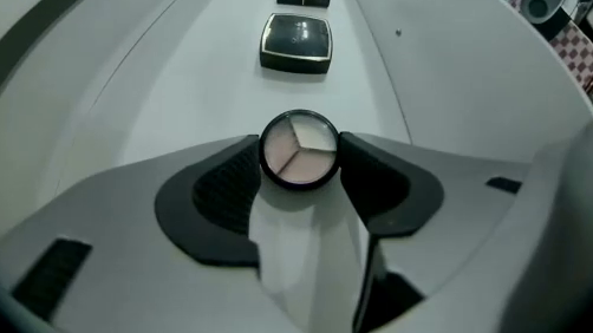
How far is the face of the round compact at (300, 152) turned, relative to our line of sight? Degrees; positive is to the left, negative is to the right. -2
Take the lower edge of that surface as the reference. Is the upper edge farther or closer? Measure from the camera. farther
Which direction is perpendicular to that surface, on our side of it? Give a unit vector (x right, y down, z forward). [0.02, -0.14, -0.99]
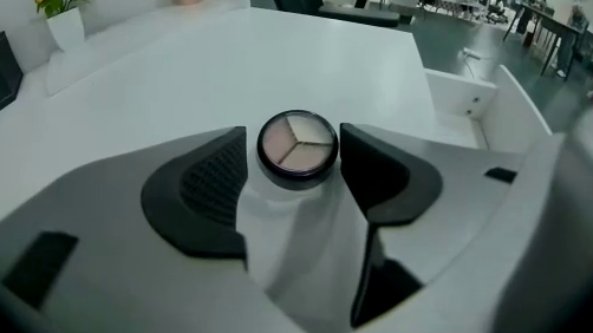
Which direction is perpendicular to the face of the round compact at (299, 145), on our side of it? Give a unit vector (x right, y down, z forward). [0.03, -0.39, -0.92]
